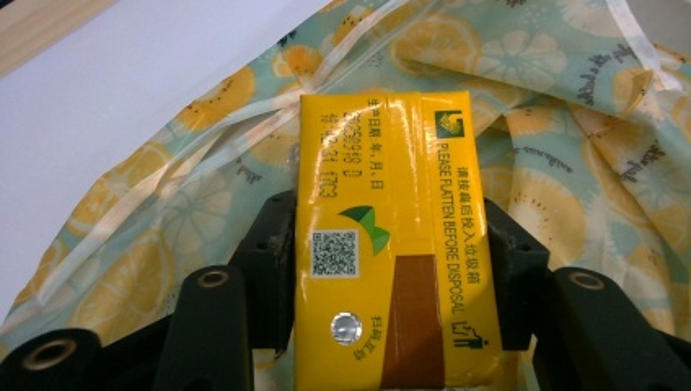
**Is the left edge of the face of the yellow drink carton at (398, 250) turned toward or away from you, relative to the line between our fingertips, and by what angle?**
1 deg toward

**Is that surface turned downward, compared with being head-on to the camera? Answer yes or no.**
no

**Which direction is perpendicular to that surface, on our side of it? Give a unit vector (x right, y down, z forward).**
x=0.01, y=-0.29, z=-0.96

